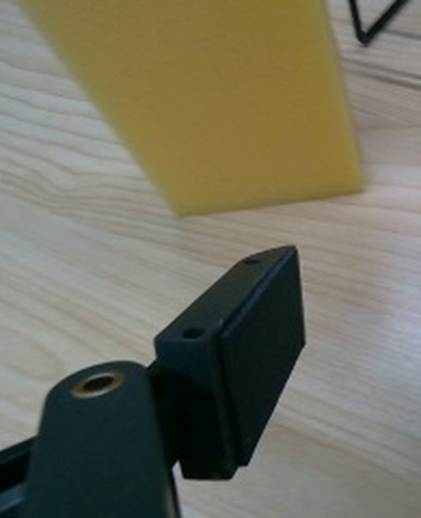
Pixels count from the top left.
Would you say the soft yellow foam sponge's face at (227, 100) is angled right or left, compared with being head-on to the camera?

Left

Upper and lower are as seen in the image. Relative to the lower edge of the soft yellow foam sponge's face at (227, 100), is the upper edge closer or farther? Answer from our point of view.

Closer

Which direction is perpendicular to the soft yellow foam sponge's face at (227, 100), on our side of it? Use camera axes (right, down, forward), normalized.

[-0.13, 0.81, -0.58]

